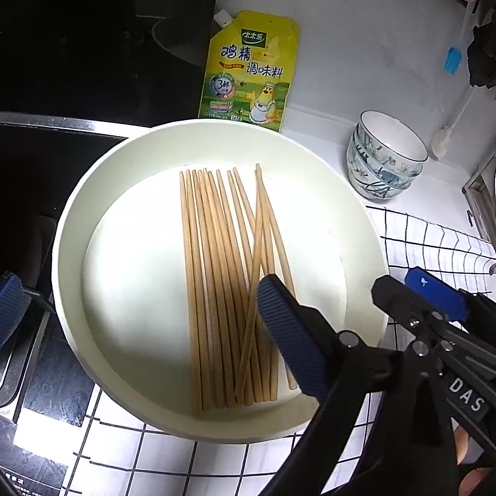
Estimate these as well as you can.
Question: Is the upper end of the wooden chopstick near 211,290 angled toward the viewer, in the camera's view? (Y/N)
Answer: N

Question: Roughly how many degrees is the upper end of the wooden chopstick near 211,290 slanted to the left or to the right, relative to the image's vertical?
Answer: 6° left

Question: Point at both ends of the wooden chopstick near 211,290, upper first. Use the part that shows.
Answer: 194,171 and 221,407

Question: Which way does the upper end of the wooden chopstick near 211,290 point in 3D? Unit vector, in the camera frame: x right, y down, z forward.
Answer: [-0.20, -0.90, 0.39]

